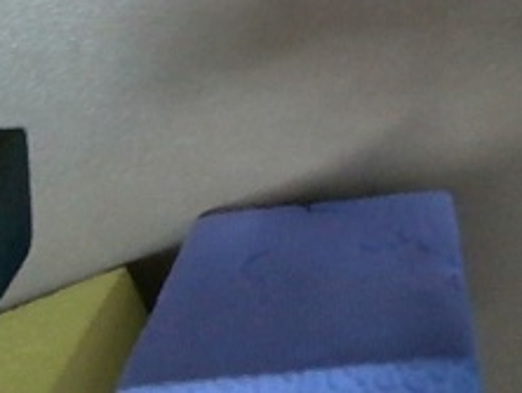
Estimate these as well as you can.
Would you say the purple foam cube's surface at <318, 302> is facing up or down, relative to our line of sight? Up.
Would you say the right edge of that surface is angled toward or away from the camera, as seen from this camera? Toward.
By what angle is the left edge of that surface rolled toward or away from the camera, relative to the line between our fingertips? Away by 6 degrees.
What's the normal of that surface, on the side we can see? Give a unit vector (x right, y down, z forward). x=-0.15, y=-0.90, z=-0.40
